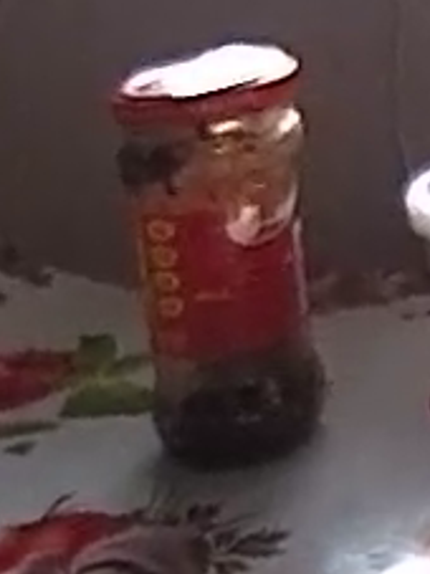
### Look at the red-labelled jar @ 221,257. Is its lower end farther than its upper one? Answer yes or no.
yes

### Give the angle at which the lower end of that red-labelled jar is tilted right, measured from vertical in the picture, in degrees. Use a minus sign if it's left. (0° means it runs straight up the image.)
7

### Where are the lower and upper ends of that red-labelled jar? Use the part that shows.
251,464 and 201,50

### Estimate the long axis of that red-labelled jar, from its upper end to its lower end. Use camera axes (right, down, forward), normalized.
(0.16, 0.94, 0.30)

